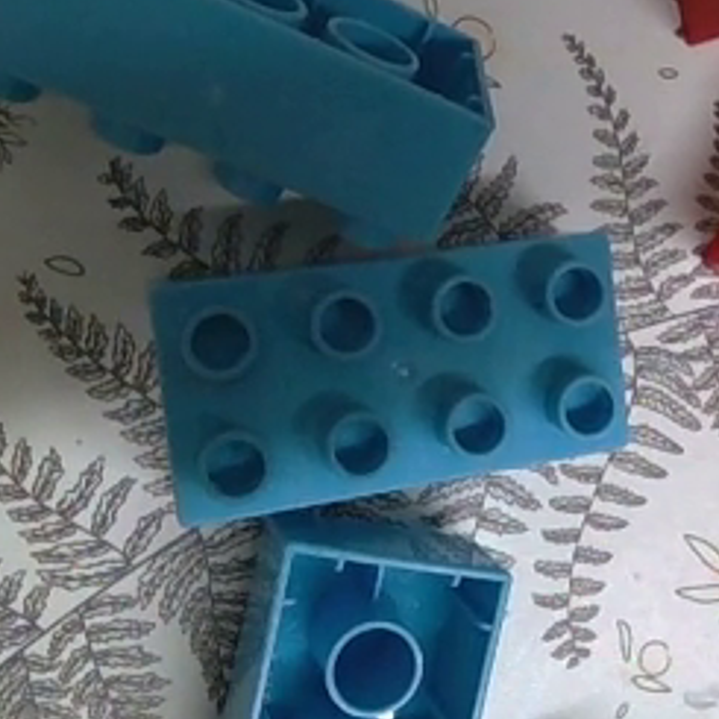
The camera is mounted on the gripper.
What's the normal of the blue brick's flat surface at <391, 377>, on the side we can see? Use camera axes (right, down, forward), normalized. [0.20, 0.11, -0.97]
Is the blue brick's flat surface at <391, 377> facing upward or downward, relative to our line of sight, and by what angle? 7° down.
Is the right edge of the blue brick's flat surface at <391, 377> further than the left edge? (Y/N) Y
